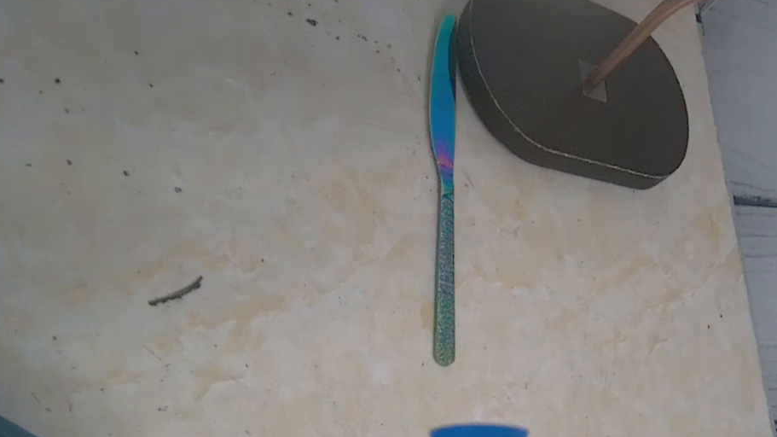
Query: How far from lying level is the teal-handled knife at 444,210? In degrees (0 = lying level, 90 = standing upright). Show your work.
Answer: Ends: upper 442,14; lower 446,365
Axis, lower to upper (right, down, forward): (0.02, -0.88, 0.48)
Up: (0.44, -0.44, -0.78)
Result: 1°
